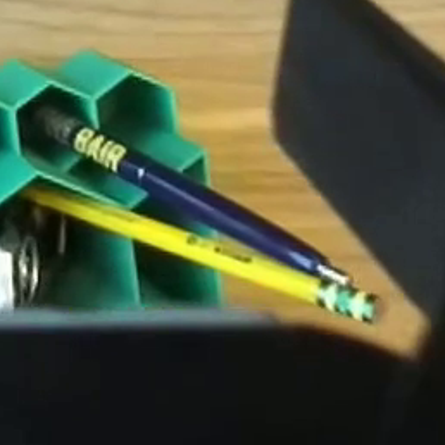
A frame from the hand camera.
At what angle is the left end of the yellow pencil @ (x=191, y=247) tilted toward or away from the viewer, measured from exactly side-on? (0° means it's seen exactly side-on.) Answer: 33 deg away from the viewer.
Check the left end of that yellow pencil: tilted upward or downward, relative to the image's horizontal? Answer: Upward.
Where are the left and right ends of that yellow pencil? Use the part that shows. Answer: (x=25, y=188) and (x=378, y=313)
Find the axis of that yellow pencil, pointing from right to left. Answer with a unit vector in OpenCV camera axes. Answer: (-0.81, -0.25, 0.53)
